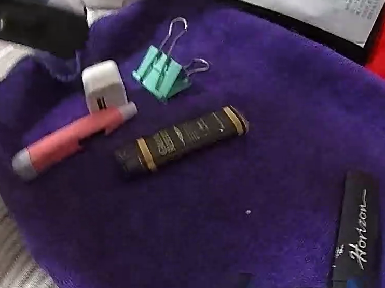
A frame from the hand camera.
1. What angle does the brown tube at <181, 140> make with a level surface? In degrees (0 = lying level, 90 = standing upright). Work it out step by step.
Ends: right <245, 116>; left <119, 168>
Axis, left to right (right, down, forward): x=0.90, y=-0.36, z=0.25
Up: x=-0.07, y=-0.68, z=-0.73
Result: 0°
